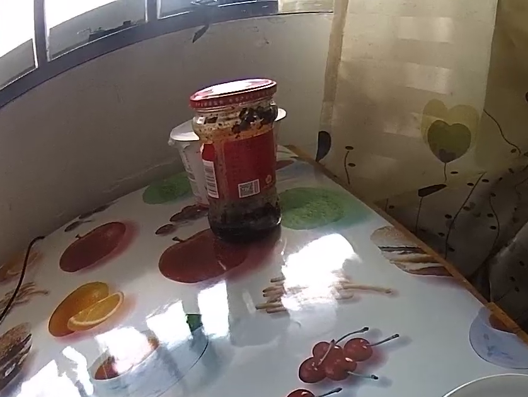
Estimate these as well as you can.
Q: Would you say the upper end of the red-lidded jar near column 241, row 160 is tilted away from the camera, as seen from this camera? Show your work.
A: Ends: upper column 237, row 80; lower column 249, row 241
Axis, lower to upper (right, down, forward): x=-0.09, y=-0.90, z=-0.42
Result: nope
